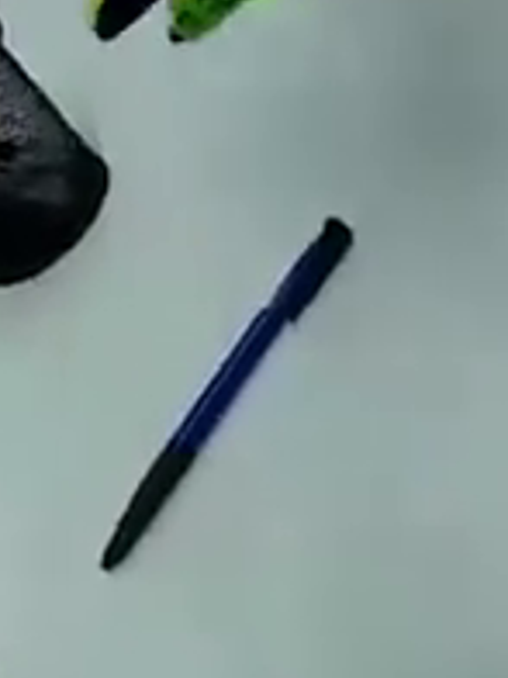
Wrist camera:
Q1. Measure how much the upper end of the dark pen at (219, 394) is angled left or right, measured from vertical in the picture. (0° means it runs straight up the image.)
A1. right by 35°

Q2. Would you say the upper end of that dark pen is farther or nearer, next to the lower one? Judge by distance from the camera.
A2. farther

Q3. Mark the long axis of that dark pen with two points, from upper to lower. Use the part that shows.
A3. (345, 225) and (101, 568)

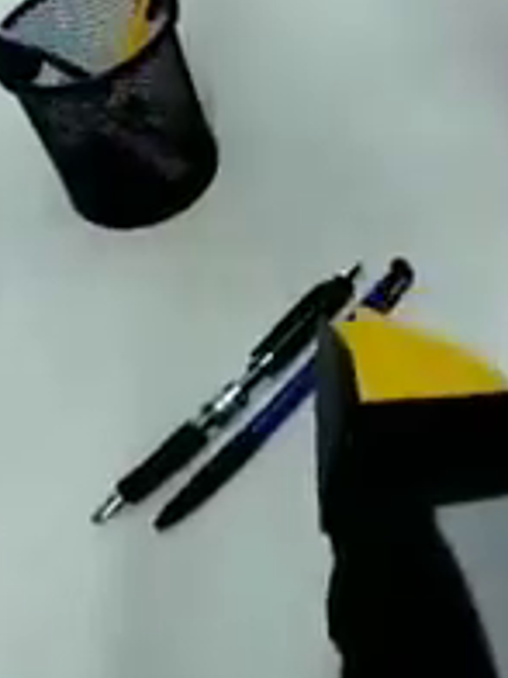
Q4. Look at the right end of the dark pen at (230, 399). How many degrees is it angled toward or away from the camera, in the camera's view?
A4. away from the camera by 11°

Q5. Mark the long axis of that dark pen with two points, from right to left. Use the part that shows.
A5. (354, 265) and (95, 521)

